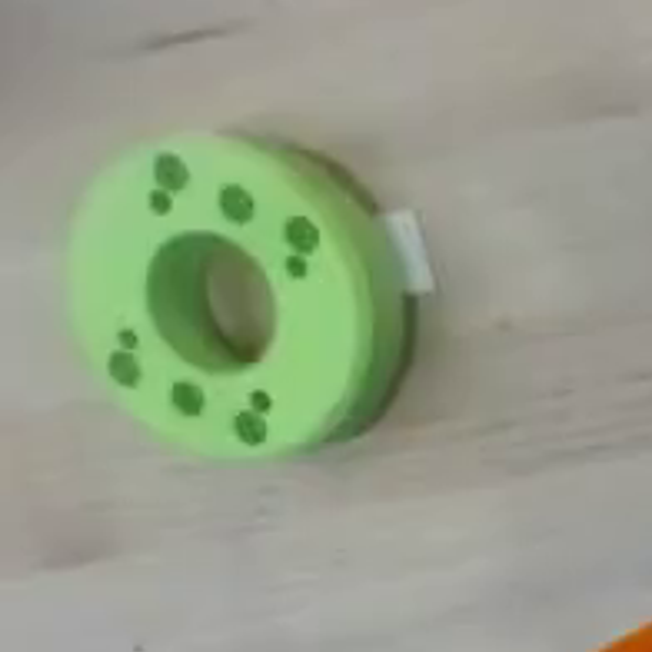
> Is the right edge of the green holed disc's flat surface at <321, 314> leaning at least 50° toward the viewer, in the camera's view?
no
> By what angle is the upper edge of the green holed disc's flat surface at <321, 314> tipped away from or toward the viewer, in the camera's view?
6° toward the viewer
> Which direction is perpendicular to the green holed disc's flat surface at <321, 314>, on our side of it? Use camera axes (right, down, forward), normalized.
x=-0.60, y=0.09, z=-0.80
